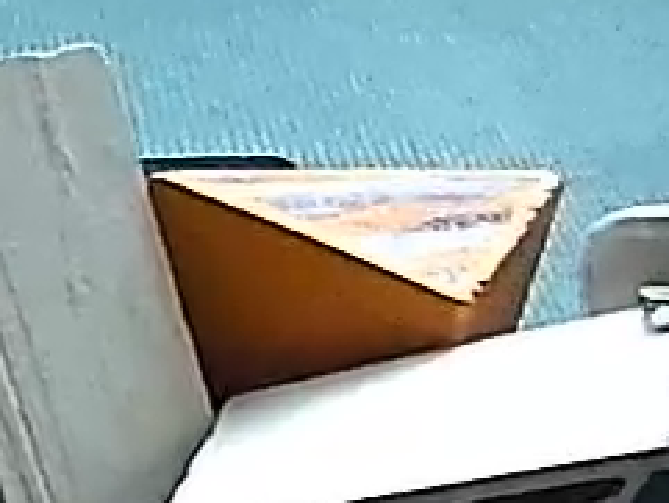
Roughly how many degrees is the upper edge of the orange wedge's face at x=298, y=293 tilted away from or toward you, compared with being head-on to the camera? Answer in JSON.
{"direction": "toward", "degrees": 20}
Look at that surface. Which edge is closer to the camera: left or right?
right
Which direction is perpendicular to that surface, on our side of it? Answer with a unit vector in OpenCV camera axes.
x=-0.36, y=0.30, z=-0.88
